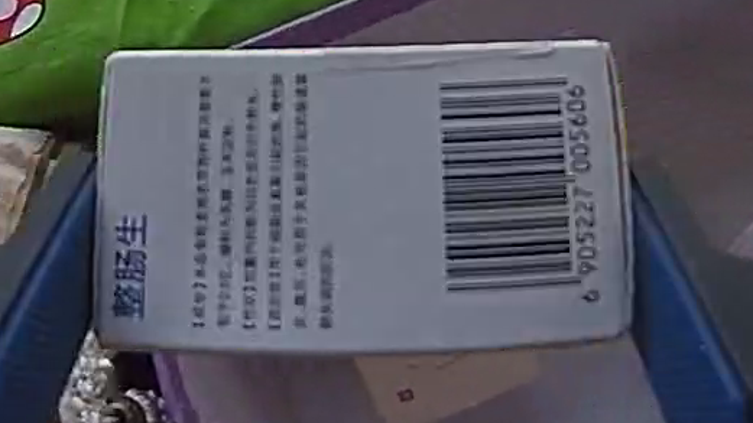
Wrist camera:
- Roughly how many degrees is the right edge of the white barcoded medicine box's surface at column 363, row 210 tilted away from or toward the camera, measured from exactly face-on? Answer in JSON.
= {"direction": "toward", "degrees": 4}
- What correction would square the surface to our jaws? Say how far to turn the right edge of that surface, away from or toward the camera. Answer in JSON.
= {"turn": "away", "degrees": 5}
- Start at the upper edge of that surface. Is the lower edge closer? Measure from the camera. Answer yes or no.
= yes
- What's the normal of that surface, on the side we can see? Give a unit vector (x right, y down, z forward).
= (-0.06, -0.14, -0.99)
